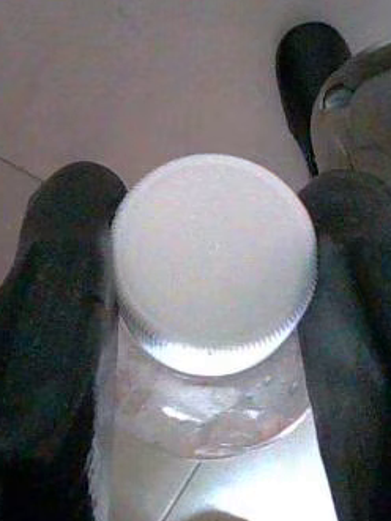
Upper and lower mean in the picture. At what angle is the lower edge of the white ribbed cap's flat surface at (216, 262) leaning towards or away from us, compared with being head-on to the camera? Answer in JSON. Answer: {"direction": "towards", "degrees": 13}
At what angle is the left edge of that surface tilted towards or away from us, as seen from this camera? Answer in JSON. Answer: {"direction": "towards", "degrees": 6}
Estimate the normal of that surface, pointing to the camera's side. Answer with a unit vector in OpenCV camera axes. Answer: [0.07, -0.24, -0.97]
